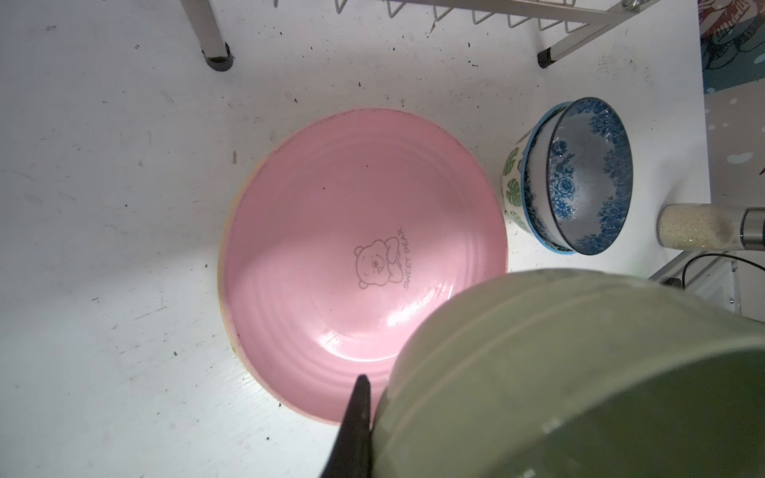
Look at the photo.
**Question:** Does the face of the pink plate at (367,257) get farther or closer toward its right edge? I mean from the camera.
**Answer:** farther

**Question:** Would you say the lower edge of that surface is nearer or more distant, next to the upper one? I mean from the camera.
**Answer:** more distant

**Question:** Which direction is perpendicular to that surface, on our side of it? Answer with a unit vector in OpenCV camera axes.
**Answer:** (0.37, 0.09, -0.92)

